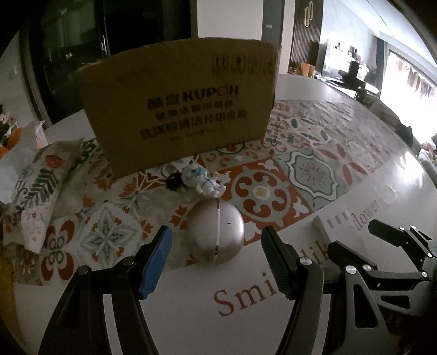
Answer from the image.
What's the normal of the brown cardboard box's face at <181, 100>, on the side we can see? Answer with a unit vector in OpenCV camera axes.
[0.39, 0.71, -0.59]
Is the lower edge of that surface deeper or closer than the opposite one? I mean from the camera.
deeper
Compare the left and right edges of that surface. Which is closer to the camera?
the left edge
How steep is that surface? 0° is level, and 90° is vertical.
89 deg
